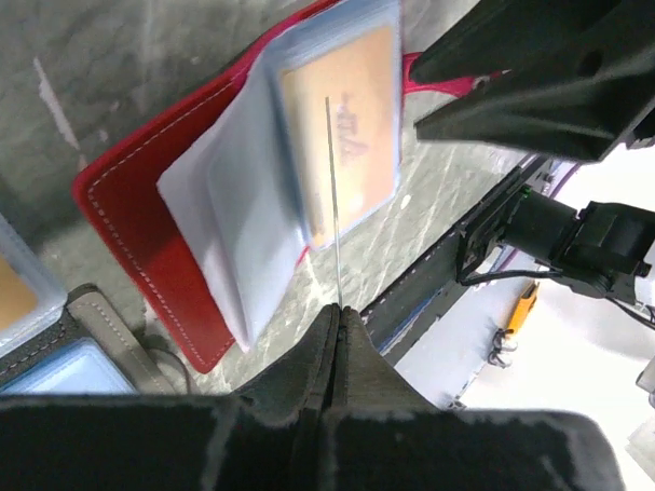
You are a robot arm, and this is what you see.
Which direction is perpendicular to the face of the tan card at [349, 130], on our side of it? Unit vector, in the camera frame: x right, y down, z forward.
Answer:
[0.69, 0.48, -0.54]
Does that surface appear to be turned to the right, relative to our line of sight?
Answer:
yes
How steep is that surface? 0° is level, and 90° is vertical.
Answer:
4 degrees
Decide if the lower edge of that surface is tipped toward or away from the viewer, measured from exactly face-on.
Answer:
away from the viewer
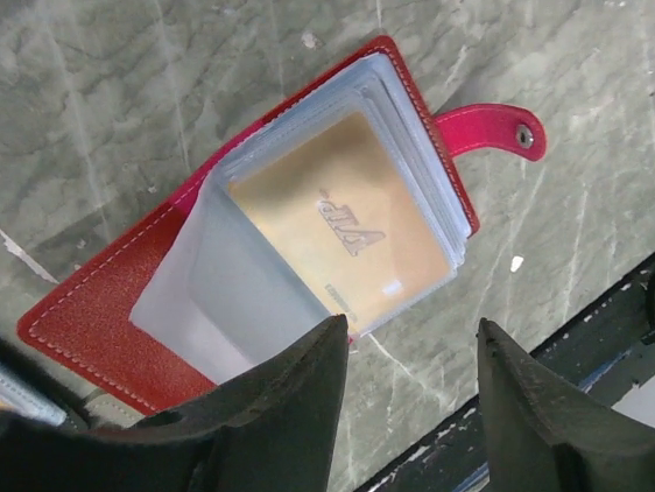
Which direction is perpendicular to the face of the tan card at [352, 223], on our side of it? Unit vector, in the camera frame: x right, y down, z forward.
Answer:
[0.24, 0.46, -0.85]
